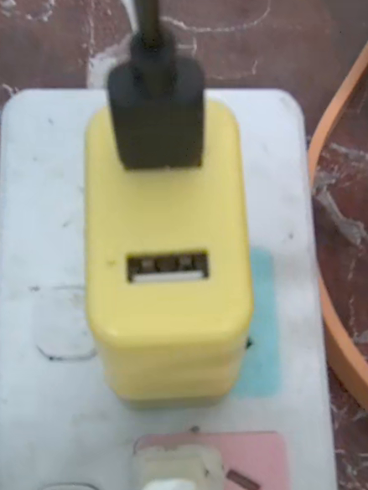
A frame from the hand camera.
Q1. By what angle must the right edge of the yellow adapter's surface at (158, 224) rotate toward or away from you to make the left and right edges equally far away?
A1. turn it 3° away from me

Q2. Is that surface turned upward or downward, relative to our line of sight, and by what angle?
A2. 27° up

